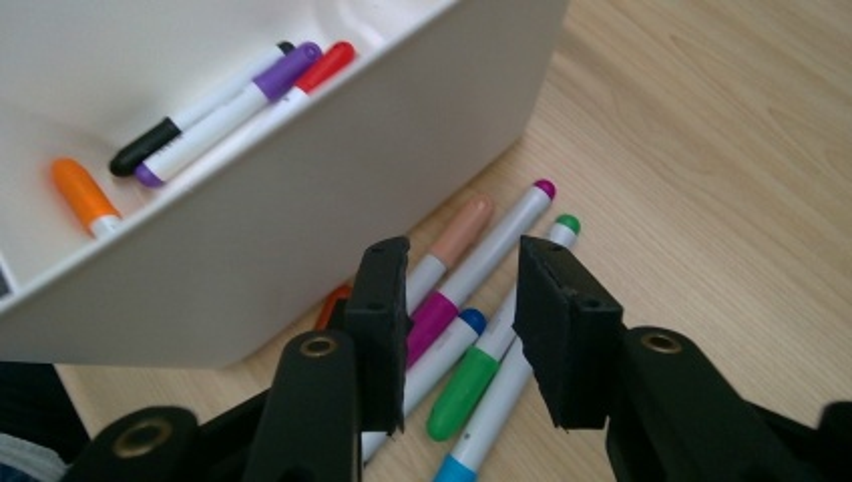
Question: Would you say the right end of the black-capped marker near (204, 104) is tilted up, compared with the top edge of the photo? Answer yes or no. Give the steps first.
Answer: Ends: right (291, 44); left (110, 170)
Result: Yes

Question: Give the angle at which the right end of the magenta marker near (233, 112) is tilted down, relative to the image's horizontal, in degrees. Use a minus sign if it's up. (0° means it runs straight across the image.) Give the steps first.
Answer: Ends: right (319, 48); left (141, 181)
Result: -37

